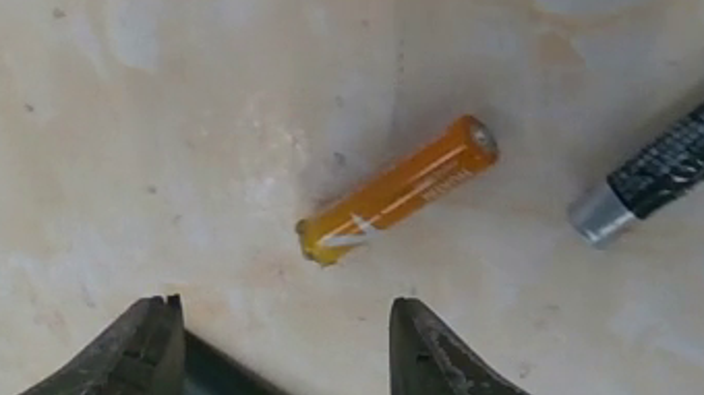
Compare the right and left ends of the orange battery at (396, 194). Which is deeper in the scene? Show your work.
Ends: right (491, 135); left (302, 252)
Axis, left to right (right, down, forward): [0.72, -0.46, -0.51]
Result: the left end
